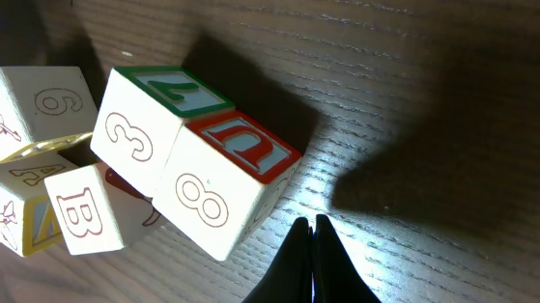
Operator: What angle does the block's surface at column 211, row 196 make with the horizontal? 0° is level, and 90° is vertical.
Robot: 2 degrees
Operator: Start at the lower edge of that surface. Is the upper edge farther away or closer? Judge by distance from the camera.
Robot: closer
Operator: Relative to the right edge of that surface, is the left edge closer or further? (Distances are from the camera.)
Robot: further
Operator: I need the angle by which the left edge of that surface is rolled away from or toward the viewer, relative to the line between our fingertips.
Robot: 20 degrees away from the viewer
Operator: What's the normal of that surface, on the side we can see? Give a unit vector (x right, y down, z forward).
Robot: (-0.45, 0.22, -0.87)
